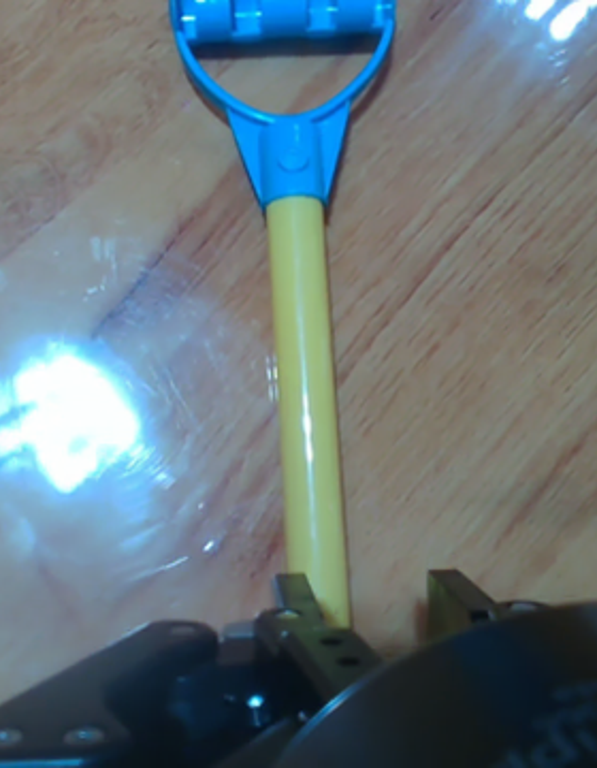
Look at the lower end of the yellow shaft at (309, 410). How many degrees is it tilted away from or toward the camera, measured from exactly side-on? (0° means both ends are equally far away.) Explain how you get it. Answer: Ends: lower (325, 627); upper (294, 197)
Axis, upper to lower (right, down, forward): x=0.07, y=0.99, z=-0.10
Result: 4° toward
